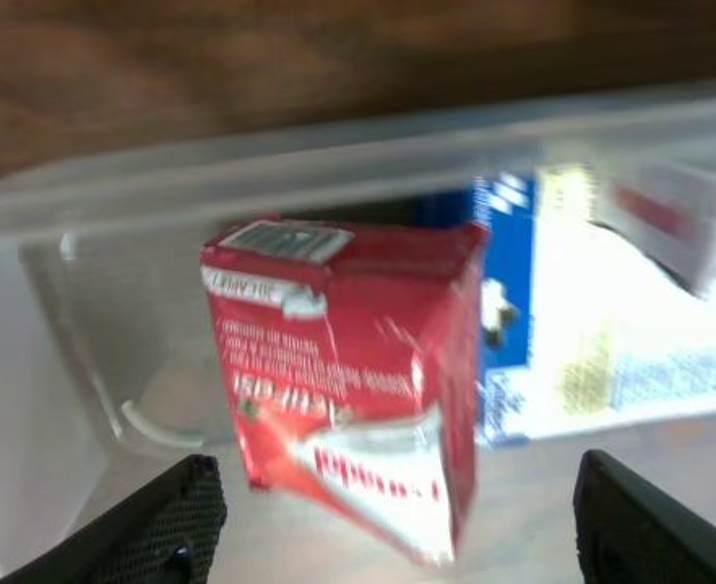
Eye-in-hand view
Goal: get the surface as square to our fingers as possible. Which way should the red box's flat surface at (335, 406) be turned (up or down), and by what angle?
turn it up by 1°

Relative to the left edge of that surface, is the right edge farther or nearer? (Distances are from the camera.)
nearer

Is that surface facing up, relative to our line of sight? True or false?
false

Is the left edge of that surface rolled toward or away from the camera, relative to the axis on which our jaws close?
away

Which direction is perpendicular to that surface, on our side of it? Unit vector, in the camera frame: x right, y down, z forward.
x=-0.46, y=0.40, z=-0.79

